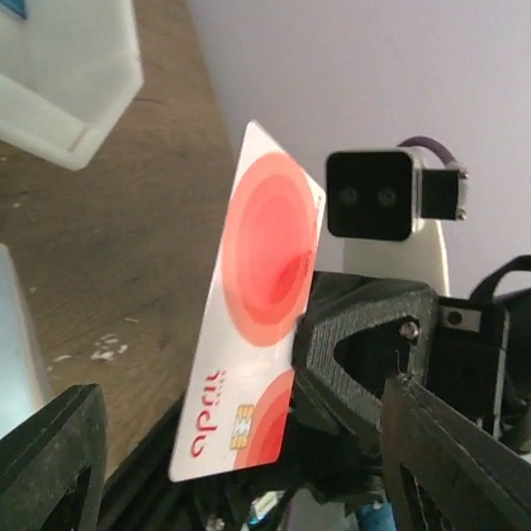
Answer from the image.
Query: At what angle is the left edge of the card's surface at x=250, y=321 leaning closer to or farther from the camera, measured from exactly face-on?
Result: Closer by 57°.
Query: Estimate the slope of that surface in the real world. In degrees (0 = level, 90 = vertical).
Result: 24°.
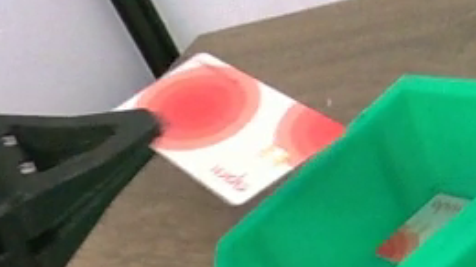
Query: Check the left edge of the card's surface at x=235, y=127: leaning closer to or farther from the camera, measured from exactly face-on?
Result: Farther.
